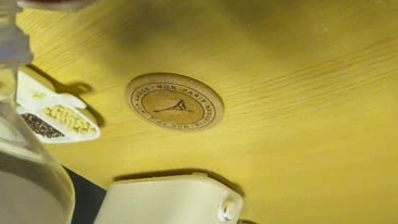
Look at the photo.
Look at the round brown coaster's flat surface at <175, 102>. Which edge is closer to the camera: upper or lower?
the upper edge
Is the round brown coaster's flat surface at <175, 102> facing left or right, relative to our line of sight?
left
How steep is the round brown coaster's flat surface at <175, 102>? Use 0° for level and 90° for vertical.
1°
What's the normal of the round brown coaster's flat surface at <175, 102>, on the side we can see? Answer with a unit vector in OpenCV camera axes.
[-0.24, 0.84, -0.49]
